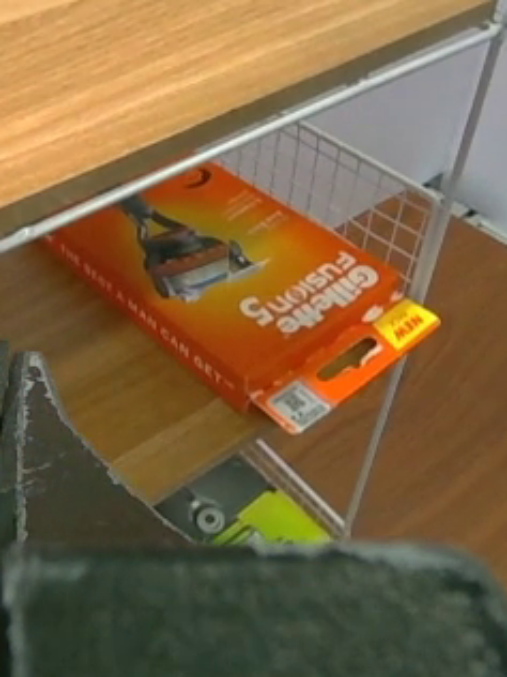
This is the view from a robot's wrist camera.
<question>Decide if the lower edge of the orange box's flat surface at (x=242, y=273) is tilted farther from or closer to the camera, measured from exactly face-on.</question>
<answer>closer to the camera</answer>
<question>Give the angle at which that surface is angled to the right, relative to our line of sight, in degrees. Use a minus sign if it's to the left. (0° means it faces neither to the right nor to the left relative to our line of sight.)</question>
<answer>5</answer>
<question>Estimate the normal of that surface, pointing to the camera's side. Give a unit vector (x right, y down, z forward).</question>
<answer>x=0.08, y=-0.68, z=-0.73</answer>
